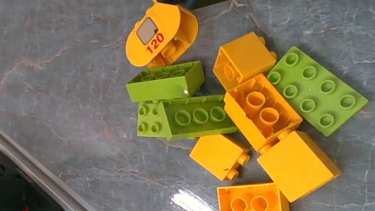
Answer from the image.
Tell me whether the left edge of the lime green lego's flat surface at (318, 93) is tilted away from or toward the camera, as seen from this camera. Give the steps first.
Normal (right, down, forward): (-0.46, -0.14, -0.87)
Result: Away from the camera.
